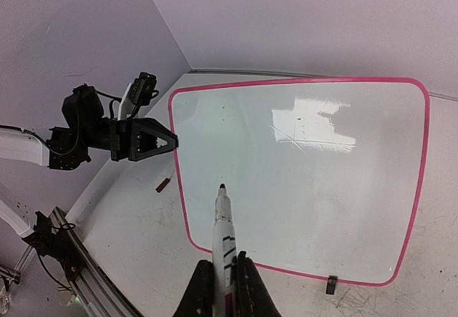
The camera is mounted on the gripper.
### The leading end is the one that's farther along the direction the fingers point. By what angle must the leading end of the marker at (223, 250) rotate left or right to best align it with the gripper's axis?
Turn it 1° left

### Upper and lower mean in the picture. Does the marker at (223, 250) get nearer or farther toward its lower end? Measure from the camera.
Nearer

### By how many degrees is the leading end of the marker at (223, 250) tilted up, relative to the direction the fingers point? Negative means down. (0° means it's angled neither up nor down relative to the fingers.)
1

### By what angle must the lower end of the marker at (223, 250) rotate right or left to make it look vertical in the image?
Turn it 1° right

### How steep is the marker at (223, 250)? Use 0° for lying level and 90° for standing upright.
19°

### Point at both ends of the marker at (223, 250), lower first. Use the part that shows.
(222, 316) and (225, 184)

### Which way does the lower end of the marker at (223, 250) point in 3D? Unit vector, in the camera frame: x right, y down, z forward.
(0.01, 0.50, -0.86)

